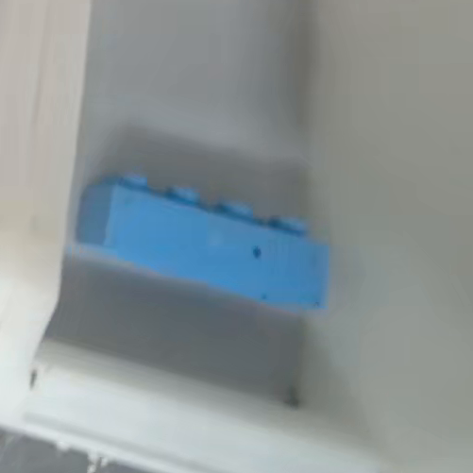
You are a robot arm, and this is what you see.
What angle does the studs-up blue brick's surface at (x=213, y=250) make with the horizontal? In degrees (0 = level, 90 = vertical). 2 degrees
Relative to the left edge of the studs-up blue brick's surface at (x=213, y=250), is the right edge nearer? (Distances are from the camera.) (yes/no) no
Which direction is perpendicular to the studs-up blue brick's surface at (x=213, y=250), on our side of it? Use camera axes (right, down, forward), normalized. (0.46, 0.01, -0.89)
